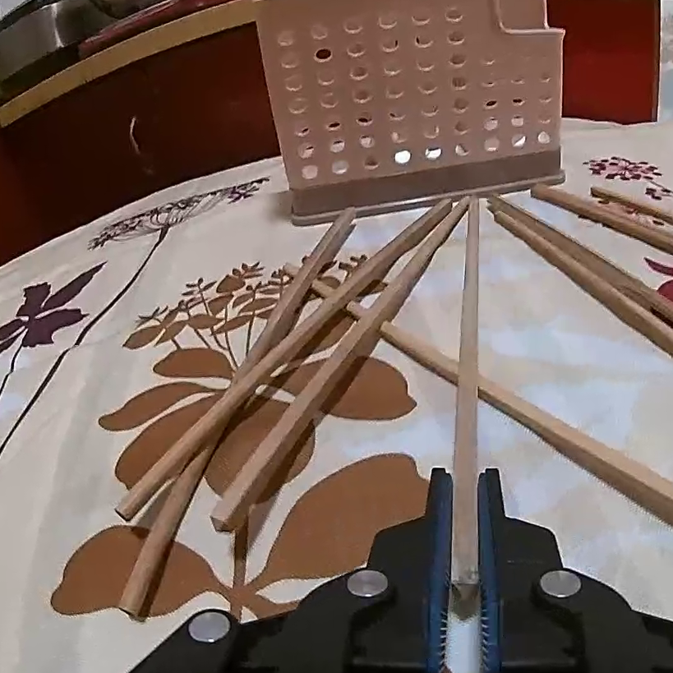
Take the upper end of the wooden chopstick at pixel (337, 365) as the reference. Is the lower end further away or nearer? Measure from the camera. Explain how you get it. Ends: lower (218, 529); upper (466, 206)
Axis, upper to lower (right, down, forward): [-0.48, 0.57, -0.67]
Result: Nearer
